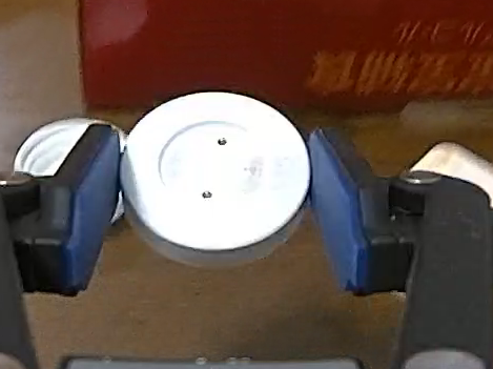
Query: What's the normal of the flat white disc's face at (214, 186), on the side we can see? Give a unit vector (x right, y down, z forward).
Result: [0.06, -0.51, -0.86]
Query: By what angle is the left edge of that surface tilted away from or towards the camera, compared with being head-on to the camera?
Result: 2 degrees towards
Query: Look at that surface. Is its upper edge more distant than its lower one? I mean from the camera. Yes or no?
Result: yes
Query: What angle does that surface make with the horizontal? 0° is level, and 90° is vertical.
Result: 13 degrees
